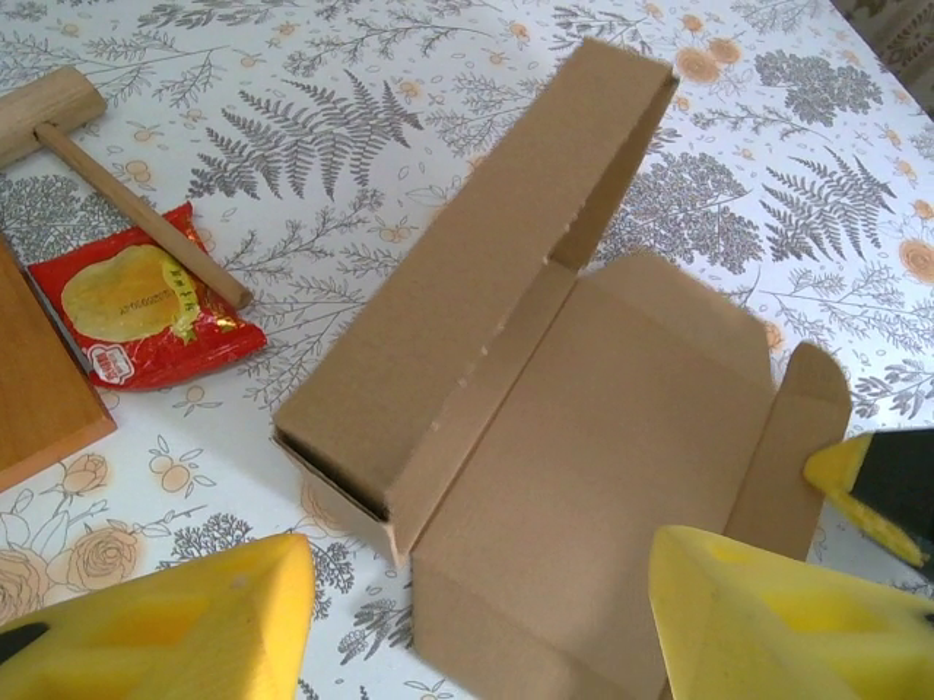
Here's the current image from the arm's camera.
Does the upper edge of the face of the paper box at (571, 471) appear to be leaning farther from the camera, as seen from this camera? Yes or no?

Yes.

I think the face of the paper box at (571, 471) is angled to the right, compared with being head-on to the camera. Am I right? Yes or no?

Yes.

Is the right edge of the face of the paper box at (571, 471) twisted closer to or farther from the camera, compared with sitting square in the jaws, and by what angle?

Farther by 12°.

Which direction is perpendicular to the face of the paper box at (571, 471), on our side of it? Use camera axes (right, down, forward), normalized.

[0.18, -0.38, -0.91]

